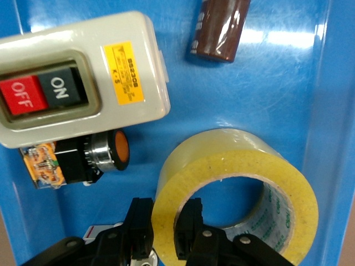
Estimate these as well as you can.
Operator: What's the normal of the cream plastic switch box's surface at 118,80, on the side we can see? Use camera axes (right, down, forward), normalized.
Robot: (0.03, 0.31, -0.95)
